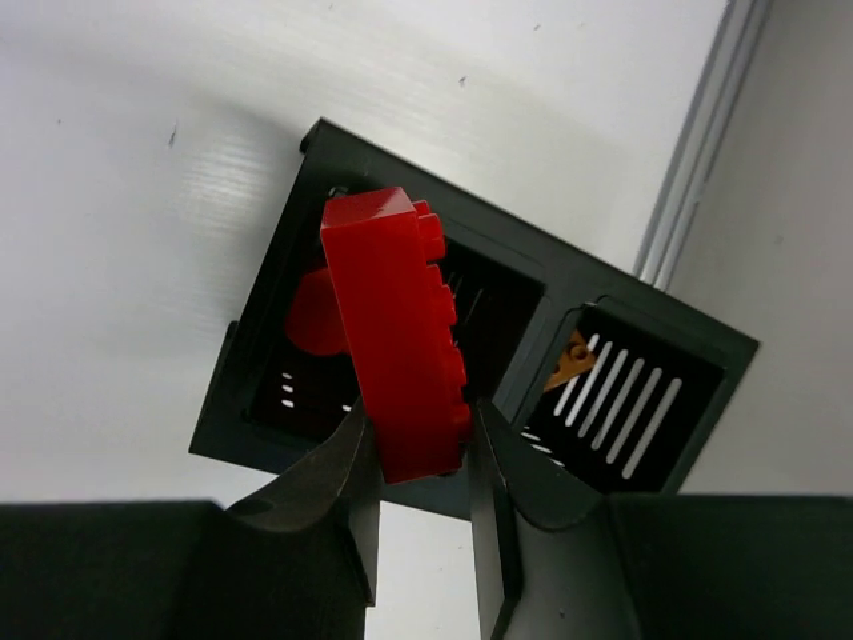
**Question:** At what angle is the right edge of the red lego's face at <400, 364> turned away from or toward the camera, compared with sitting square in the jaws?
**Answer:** Away by 4°

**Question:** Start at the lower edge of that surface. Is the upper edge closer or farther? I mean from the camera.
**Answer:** Closer

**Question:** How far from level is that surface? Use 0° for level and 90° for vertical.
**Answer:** 12°

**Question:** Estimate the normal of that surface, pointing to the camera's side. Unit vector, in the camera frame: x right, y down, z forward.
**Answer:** [0.06, 0.28, -0.96]

